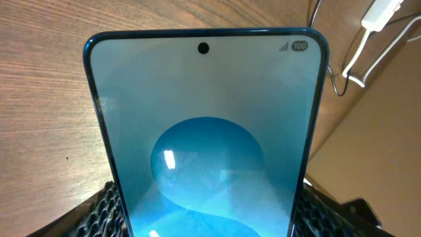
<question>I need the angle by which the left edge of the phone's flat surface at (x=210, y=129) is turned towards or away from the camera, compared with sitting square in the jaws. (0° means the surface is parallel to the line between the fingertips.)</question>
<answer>2° away from the camera.</answer>
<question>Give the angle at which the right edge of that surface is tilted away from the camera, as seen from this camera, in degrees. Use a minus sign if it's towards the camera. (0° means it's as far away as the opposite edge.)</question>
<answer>-2</answer>
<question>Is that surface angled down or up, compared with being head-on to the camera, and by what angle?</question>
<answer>26° down.</answer>
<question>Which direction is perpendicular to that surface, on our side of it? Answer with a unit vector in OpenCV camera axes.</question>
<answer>(-0.04, 0.40, -0.92)</answer>
